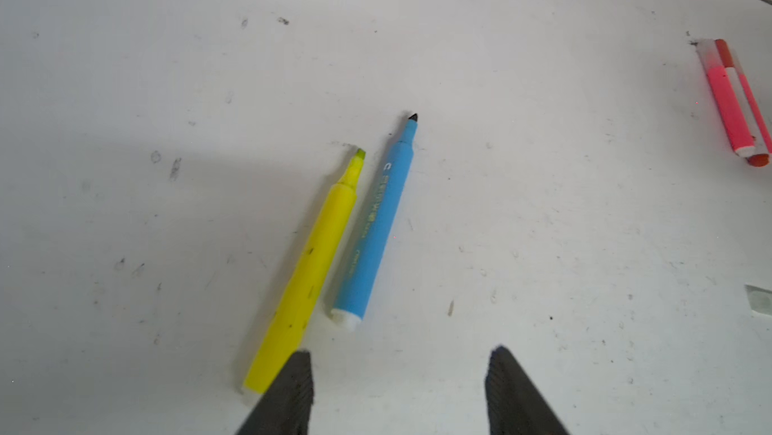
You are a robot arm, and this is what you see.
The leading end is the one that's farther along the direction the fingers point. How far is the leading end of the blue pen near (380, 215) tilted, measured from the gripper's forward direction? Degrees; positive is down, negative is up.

-31

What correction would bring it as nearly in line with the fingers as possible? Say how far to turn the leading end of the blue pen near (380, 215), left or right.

turn it 20 deg left

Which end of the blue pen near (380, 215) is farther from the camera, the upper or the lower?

the upper end

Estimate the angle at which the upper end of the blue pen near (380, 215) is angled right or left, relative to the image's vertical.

18 deg right

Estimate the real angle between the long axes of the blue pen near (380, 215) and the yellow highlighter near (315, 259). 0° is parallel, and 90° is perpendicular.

2 deg

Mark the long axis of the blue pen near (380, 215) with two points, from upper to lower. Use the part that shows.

(413, 113) and (343, 327)

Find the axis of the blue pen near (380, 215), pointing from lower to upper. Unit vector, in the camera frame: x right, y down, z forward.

(0.30, -0.88, 0.36)

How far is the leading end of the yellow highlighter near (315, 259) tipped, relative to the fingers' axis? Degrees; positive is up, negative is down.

30

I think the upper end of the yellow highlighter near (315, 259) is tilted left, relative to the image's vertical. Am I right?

no

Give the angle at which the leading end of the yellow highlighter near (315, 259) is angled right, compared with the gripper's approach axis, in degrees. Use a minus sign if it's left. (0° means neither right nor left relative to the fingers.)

21

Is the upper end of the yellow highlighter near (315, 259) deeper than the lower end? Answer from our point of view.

yes

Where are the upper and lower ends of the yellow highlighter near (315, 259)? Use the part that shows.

(361, 149) and (259, 393)

